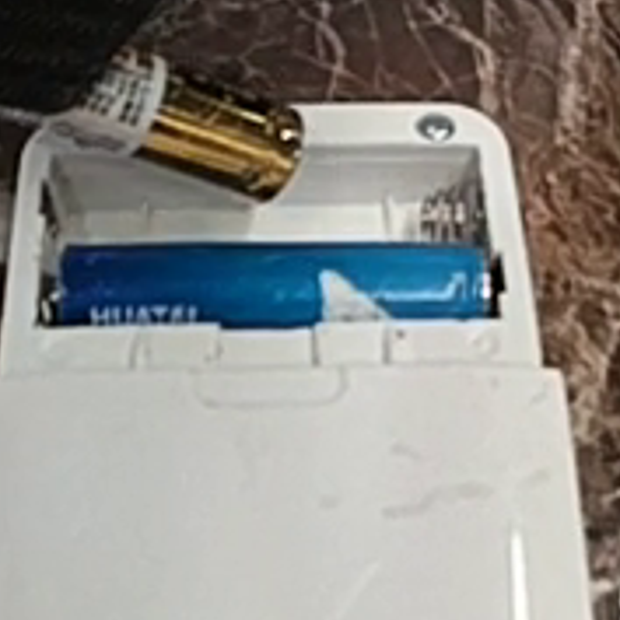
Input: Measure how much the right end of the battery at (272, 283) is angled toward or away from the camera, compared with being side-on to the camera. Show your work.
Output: Ends: right (492, 286); left (53, 285)
Axis, left to right (right, down, forward): x=1.00, y=0.01, z=-0.01
Result: Toward the camera by 2°
